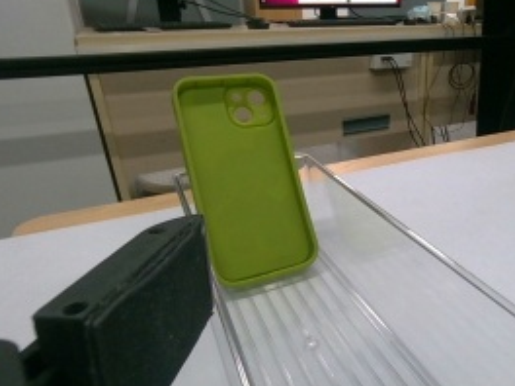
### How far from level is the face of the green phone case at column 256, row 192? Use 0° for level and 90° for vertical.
54°

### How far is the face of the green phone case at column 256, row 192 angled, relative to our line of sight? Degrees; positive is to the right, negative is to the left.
5

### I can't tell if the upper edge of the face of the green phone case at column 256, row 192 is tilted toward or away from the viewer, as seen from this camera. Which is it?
Away from the viewer

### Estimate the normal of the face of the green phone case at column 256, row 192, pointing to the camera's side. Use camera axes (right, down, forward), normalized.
x=0.09, y=-0.25, z=-0.96

